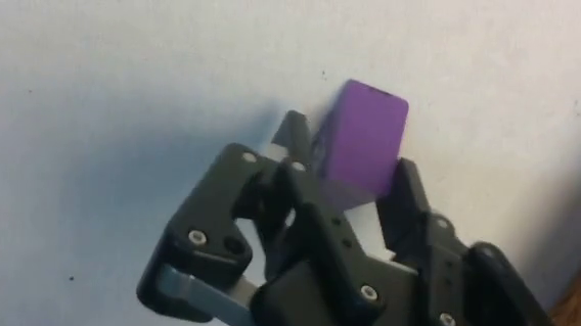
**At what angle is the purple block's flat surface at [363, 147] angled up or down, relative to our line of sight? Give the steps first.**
Normal (right, down, forward): (0.26, -0.39, -0.88)
Result: Up by 26°

